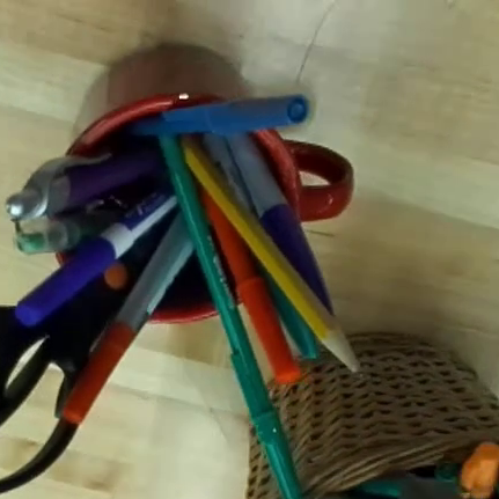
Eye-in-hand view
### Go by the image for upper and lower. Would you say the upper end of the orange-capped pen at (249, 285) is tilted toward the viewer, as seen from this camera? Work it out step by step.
Ends: upper (204, 187); lower (292, 383)
Axis, lower to upper (right, down, forward): [-0.38, -0.81, 0.45]
Result: no

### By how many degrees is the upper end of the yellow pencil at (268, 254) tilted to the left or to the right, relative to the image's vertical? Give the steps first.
Ends: upper (179, 141); lower (357, 369)
Result: 38° to the left

